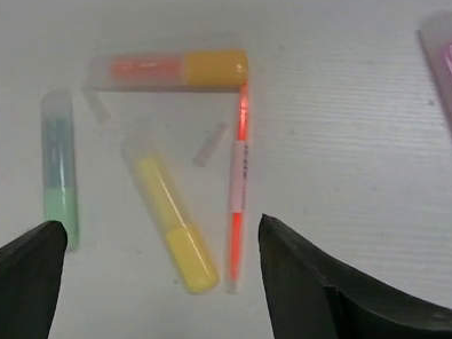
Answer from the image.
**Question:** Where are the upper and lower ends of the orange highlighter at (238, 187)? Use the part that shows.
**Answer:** (244, 85) and (232, 291)

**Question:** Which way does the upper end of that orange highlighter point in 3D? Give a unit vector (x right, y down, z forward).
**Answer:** [0.06, -0.99, 0.09]

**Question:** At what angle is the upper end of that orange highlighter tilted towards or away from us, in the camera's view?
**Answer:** 3 degrees away from us

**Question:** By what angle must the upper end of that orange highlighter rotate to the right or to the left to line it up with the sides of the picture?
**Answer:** Turn it 3 degrees to the left

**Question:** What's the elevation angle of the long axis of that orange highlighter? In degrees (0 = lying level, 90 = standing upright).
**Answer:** 0 degrees

